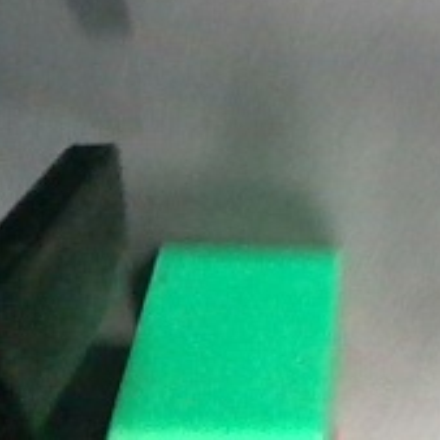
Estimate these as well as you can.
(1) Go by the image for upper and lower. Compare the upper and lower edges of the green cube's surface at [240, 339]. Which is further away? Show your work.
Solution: Normal (right, down, forward): x=-0.04, y=-0.59, z=-0.81
Result: the upper edge
